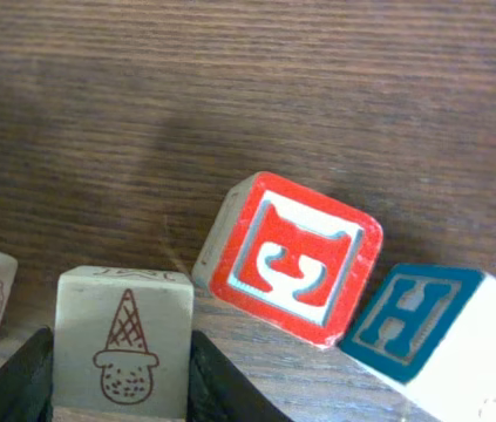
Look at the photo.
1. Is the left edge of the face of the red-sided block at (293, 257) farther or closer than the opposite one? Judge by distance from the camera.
closer
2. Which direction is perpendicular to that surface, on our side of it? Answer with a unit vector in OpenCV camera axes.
(0.23, -0.05, -0.97)
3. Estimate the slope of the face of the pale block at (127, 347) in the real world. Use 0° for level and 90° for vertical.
5°
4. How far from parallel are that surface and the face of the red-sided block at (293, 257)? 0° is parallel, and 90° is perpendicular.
3°
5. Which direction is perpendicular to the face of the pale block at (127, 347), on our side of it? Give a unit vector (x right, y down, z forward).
(0.22, 0.00, -0.98)
